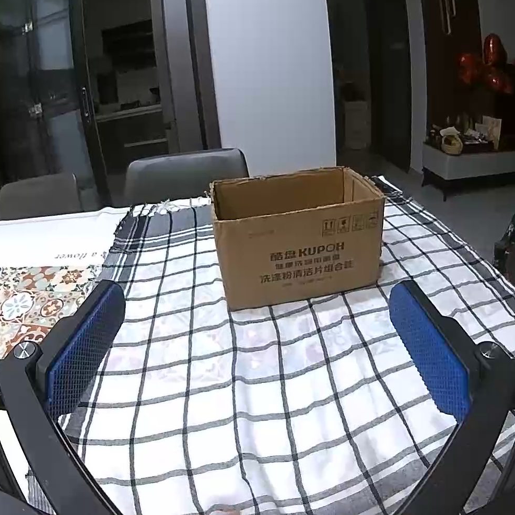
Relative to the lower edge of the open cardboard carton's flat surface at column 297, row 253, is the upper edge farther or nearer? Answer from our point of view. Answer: nearer
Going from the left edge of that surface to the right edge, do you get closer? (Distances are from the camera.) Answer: nope
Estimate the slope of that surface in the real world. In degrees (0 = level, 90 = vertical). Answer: 88 deg
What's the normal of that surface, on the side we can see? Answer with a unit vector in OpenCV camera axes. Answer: x=0.13, y=0.56, z=-0.82
